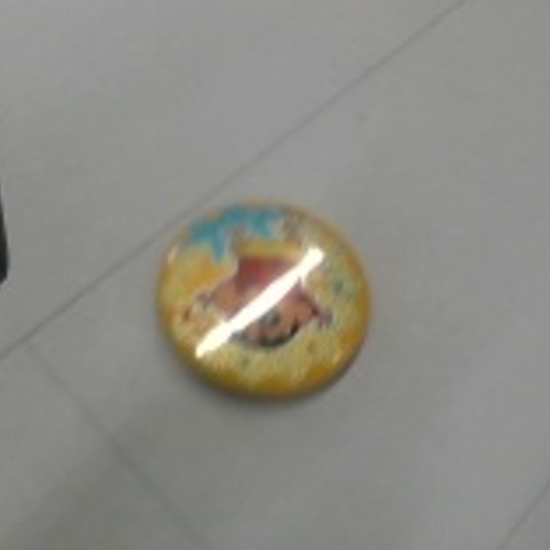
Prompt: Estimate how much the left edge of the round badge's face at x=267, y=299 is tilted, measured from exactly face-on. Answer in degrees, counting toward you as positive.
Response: 6

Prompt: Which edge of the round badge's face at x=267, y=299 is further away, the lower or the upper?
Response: Upper

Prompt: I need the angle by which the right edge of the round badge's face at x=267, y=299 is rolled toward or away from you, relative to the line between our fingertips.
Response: 6° away

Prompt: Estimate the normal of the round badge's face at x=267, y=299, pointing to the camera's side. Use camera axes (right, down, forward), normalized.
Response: [0.11, -0.44, -0.89]

